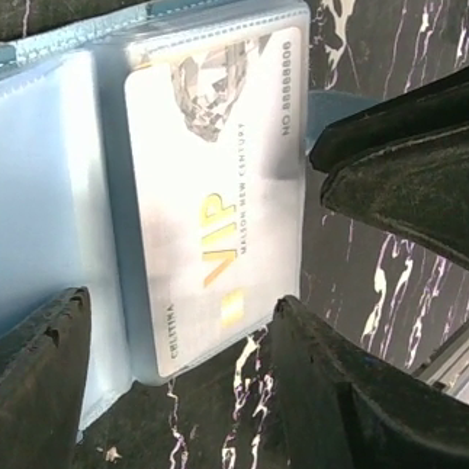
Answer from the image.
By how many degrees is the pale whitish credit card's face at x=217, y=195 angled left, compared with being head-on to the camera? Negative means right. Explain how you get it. Normal (right, down, forward): [0.73, 0.35, -0.59]
Result: -48
